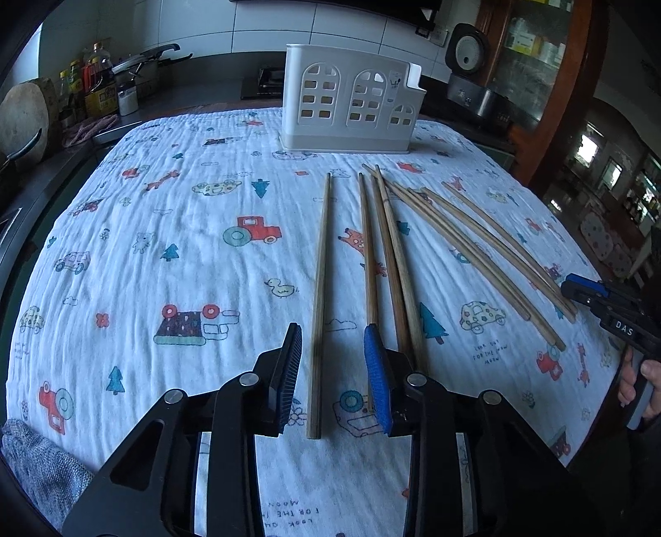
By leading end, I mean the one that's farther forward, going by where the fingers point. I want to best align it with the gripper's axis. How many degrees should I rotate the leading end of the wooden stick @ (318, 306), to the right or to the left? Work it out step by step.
Ends: upper (327, 173); lower (312, 439)
Axis, lower to upper (right, down, forward): (0.02, -0.76, 0.65)
Fingers: (0.00, -0.27, 0.96)
Result: turn it 1° left
